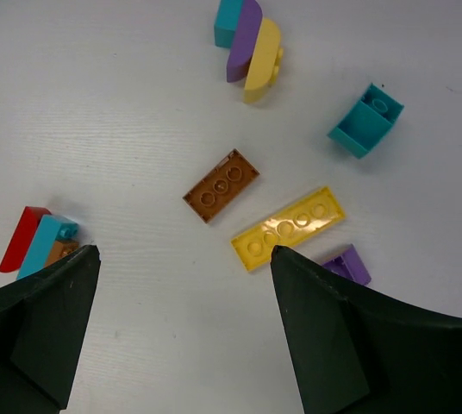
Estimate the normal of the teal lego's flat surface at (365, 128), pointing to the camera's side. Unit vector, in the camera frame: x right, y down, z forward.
(-0.31, 0.24, -0.92)
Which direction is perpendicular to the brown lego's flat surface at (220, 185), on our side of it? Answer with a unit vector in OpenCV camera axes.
(-0.01, -0.07, -1.00)
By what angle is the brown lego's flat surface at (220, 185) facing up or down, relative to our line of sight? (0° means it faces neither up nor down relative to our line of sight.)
Up by 7 degrees
